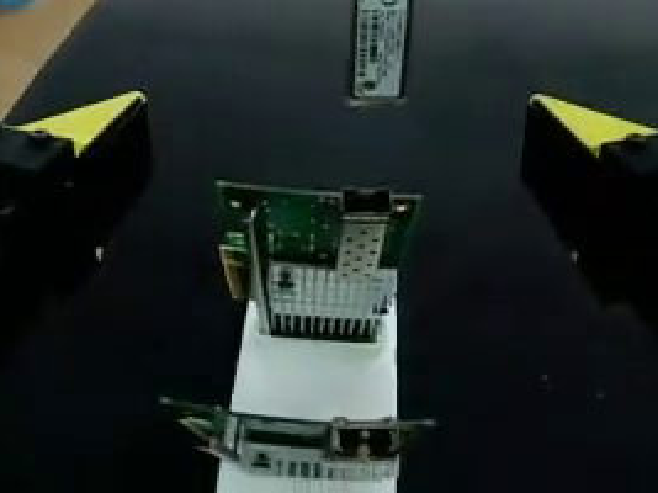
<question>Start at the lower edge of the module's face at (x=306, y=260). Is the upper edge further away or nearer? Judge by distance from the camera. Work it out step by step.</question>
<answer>Normal (right, down, forward): x=-0.06, y=0.82, z=-0.57
Result: nearer</answer>
